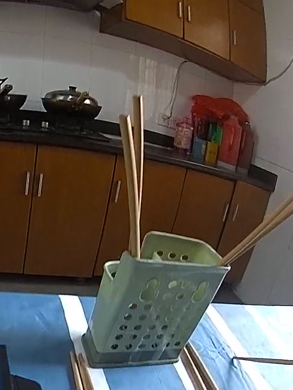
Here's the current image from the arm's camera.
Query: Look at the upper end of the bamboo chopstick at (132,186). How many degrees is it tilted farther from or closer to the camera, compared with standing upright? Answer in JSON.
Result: {"direction": "closer", "degrees": 20}
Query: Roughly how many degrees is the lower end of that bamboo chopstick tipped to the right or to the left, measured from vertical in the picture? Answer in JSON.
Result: {"direction": "right", "degrees": 4}
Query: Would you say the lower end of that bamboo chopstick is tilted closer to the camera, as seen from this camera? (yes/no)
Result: No.
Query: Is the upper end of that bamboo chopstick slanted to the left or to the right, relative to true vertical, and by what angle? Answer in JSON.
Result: {"direction": "left", "degrees": 15}
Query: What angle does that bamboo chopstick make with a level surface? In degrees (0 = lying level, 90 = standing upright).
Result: 65 deg.
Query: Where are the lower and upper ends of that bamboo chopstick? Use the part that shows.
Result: (135,258) and (123,114)
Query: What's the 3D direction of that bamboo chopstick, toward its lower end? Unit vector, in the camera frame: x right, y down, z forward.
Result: x=0.01, y=0.85, z=0.52
